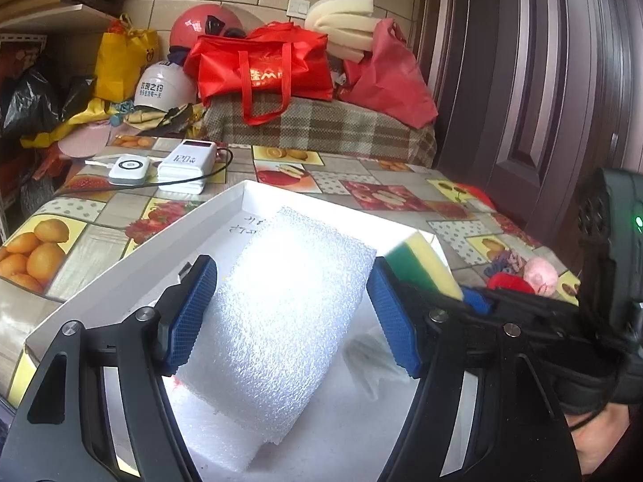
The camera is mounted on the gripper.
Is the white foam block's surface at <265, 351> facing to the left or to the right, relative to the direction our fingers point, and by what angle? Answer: To the left by 4 deg
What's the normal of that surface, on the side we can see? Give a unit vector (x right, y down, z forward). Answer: (0.07, -0.24, -0.97)
